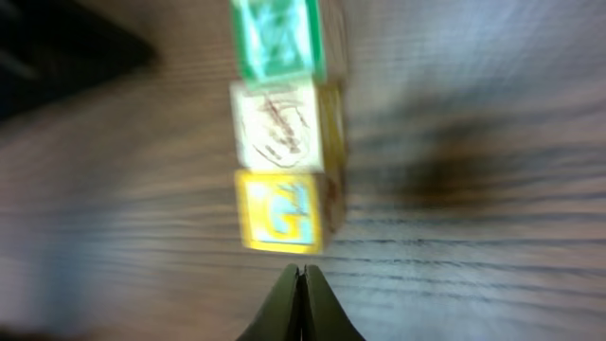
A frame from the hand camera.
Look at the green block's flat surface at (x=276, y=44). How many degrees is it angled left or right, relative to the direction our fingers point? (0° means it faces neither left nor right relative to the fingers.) left by 22 degrees
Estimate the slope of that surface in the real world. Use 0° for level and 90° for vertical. 2 degrees
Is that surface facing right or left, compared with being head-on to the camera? left
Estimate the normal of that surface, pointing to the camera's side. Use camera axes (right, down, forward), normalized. [-0.36, 0.22, -0.91]
